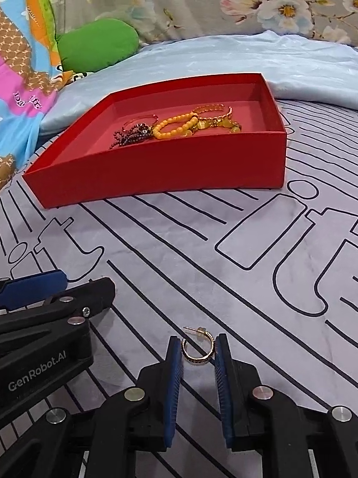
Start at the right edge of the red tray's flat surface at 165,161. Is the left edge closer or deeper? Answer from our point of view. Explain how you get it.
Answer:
Normal (right, down, forward): x=-0.15, y=0.77, z=-0.62
Result: deeper
